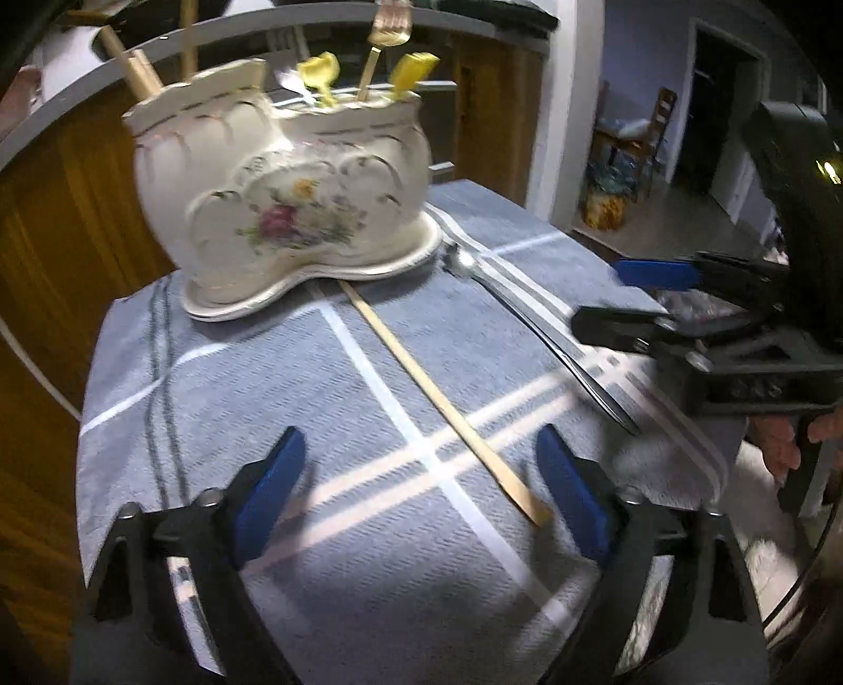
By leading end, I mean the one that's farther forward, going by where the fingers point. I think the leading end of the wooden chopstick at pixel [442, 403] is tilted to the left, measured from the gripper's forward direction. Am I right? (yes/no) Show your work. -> Ends: upper [340, 279]; lower [546, 524]
Axis, lower to upper (right, down, forward): (-0.56, -0.61, 0.56)
Fingers: (-0.02, -0.25, 0.97)
Result: Yes.
